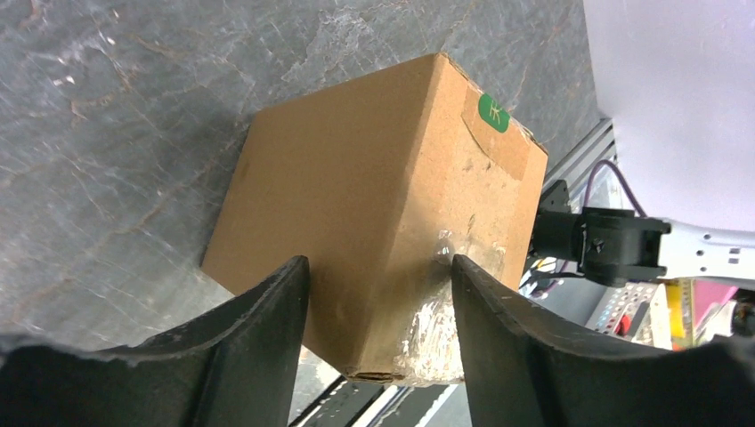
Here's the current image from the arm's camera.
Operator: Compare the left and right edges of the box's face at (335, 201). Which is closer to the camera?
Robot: the right edge
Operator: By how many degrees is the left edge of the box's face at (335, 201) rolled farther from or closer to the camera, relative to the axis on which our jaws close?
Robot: 46 degrees farther from the camera
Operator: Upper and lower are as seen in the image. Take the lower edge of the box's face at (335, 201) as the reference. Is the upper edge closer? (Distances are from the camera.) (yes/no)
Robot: no
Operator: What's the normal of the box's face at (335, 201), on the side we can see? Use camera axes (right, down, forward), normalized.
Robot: x=-0.73, y=-0.28, z=-0.62
